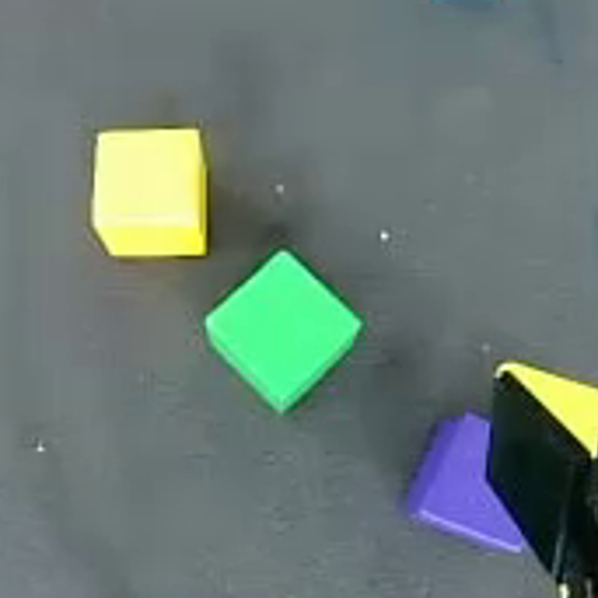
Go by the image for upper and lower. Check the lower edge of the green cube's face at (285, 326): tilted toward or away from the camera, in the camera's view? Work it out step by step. Normal (right, down, forward): [0.01, -0.24, -0.97]
Result: toward
